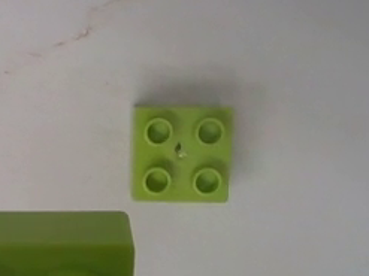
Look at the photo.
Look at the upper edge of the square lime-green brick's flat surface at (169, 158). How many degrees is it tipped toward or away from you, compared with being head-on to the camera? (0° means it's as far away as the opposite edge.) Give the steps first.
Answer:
Normal (right, down, forward): x=0.12, y=0.05, z=-0.99
Result: Toward by 5 deg.
